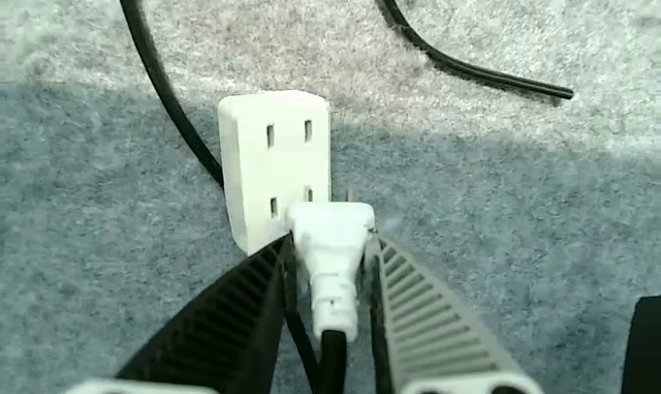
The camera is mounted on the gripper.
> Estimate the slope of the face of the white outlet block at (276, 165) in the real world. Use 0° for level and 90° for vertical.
11°
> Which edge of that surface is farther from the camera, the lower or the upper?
The lower edge
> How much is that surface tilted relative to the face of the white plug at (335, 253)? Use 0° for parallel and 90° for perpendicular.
70°
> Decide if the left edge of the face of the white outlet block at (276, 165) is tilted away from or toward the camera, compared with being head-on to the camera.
Toward the camera
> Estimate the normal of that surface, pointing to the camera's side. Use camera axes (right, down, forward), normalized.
(0.29, 0.37, -0.88)
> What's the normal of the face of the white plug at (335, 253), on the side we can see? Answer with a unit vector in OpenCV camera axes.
(0.02, -0.72, -0.69)
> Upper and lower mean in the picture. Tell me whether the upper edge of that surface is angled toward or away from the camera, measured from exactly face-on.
Away from the camera
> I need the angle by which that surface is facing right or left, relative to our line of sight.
Right by 2°
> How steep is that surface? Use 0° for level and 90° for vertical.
67°
